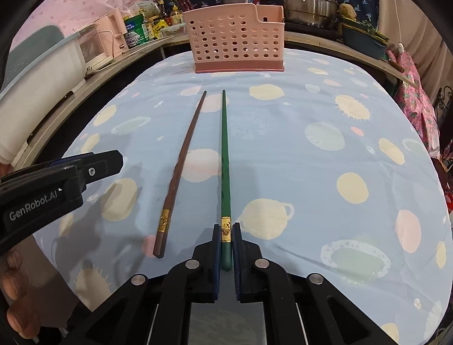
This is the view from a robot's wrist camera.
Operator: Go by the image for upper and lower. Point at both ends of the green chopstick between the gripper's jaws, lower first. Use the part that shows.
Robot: (x=227, y=271) and (x=223, y=90)
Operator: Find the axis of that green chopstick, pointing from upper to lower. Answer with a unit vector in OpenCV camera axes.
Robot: (0.02, 0.78, -0.62)
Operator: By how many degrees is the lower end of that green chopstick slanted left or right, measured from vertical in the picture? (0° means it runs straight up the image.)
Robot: 1° right
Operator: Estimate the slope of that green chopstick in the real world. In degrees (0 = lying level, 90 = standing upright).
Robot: 1°
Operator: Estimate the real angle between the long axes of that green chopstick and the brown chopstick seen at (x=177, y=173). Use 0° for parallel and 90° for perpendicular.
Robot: 6°
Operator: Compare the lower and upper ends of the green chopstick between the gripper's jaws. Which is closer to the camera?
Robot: Lower
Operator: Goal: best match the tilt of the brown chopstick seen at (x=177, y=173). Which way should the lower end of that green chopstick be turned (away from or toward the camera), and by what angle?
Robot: Turn it 1° away from the camera
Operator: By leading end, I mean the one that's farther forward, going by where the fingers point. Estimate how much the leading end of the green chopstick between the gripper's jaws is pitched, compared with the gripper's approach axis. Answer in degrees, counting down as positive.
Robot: -41
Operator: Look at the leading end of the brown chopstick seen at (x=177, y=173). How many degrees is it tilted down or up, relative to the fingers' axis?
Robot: 43° up
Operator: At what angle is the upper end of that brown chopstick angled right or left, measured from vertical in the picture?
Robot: 16° right
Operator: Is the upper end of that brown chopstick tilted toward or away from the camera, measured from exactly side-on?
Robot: Away
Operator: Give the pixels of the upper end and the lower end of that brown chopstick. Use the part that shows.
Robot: (x=205, y=91) and (x=157, y=257)
